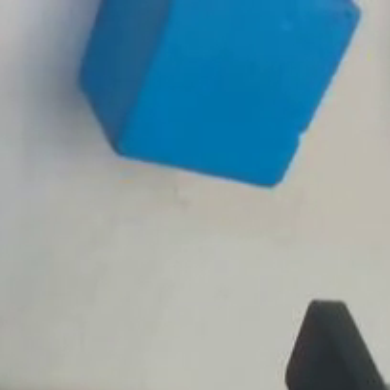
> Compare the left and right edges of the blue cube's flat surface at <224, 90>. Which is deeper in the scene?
Right.
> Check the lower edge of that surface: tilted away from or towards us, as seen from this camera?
Away.
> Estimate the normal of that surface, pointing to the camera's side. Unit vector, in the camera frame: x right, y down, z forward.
[0.21, 0.50, -0.84]
